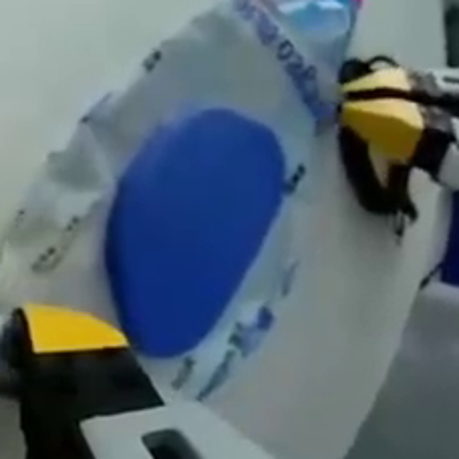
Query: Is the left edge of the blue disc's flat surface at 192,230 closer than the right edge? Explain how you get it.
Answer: Normal (right, down, forward): [0.72, 0.04, -0.69]
Result: yep
